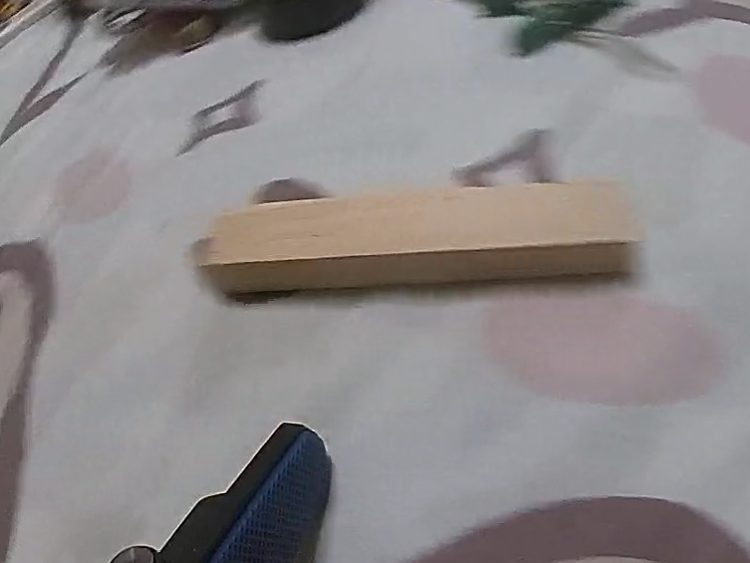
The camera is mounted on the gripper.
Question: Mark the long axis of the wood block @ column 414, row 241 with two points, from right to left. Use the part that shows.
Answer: column 639, row 228 and column 191, row 256

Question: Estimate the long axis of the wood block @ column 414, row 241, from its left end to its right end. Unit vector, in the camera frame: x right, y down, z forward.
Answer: (0.97, -0.06, -0.24)

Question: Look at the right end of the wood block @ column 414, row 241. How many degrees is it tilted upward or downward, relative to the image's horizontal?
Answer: 4° up

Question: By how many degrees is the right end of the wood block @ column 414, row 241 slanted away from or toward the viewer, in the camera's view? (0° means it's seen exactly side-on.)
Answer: 11° toward

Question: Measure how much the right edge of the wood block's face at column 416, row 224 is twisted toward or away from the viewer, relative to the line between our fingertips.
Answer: 3° away

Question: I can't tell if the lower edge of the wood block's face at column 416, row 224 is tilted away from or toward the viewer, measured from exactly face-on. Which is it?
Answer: Toward

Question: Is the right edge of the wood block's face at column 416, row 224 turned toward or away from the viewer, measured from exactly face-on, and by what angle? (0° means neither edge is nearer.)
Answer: 12° toward

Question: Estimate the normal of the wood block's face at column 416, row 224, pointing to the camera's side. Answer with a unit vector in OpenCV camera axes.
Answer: (-0.23, -0.53, -0.81)

